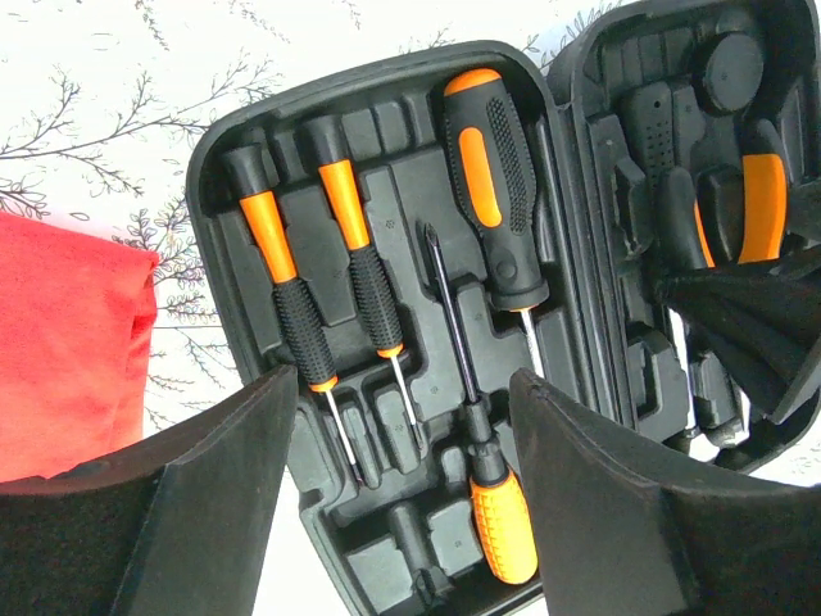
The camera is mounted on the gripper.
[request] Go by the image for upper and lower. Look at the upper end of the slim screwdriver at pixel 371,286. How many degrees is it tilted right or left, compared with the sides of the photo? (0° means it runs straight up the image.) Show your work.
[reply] Ends: upper 319,117; lower 421,448
Result: 17 deg left
